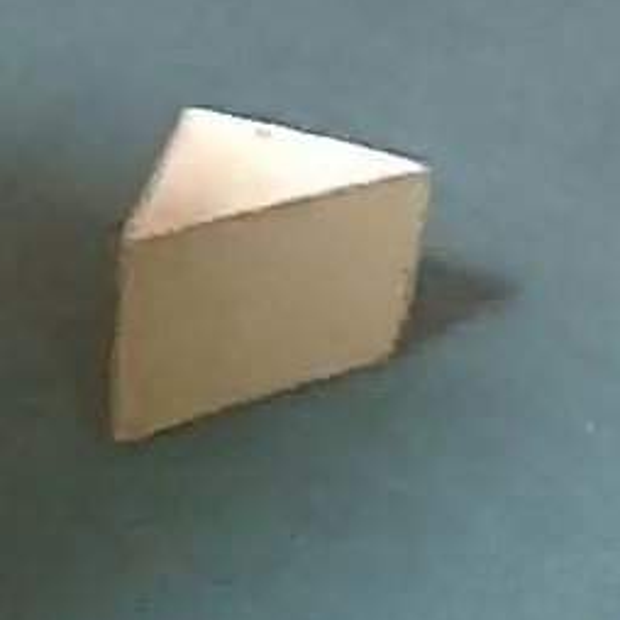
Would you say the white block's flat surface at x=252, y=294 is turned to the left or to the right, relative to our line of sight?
right
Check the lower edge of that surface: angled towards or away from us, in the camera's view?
away
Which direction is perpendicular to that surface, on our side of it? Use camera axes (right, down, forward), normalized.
x=0.50, y=0.61, z=-0.61
